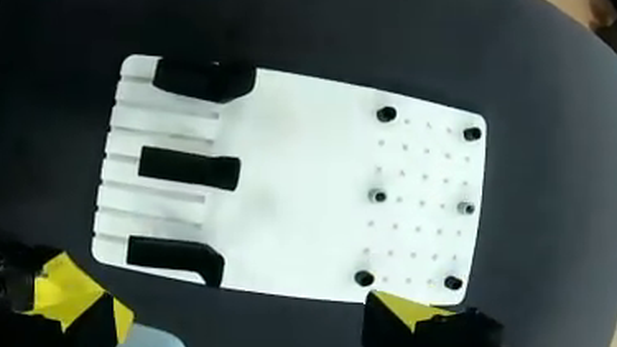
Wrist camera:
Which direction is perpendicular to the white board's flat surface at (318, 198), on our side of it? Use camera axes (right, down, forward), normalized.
x=0.17, y=-0.05, z=-0.98
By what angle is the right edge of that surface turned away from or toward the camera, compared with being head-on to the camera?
11 deg away from the camera
